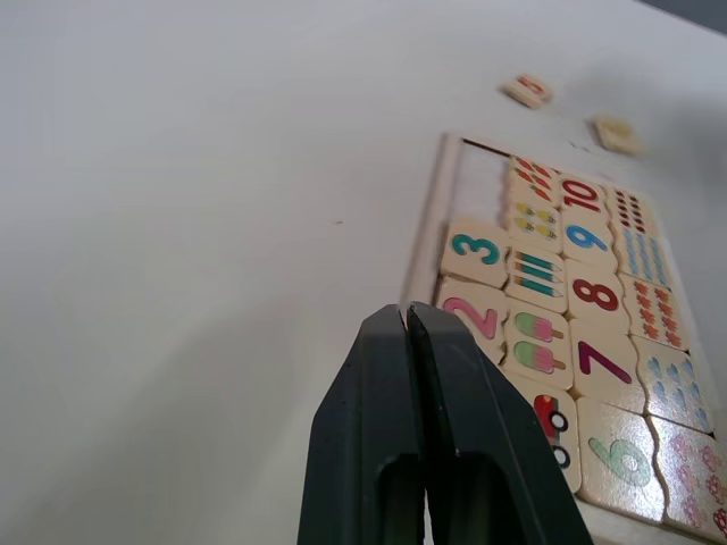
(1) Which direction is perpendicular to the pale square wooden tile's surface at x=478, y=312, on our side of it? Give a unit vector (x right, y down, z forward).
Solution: (0.19, -0.63, -0.75)
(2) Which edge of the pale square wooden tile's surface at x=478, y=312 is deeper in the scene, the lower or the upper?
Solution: upper
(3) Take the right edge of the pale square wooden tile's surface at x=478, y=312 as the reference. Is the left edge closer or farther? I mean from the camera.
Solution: closer
